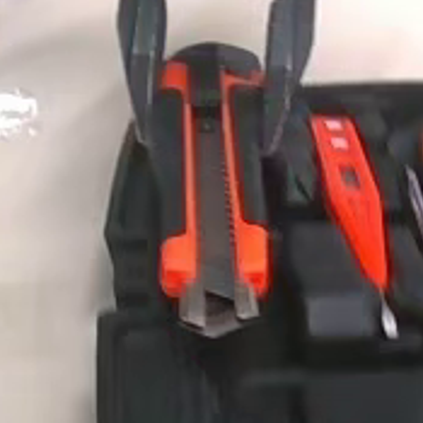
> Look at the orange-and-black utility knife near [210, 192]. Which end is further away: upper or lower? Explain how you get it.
Ends: lower [213, 334]; upper [207, 44]
Axis, upper to lower (right, down, forward): x=0.01, y=0.55, z=-0.84
Result: Upper
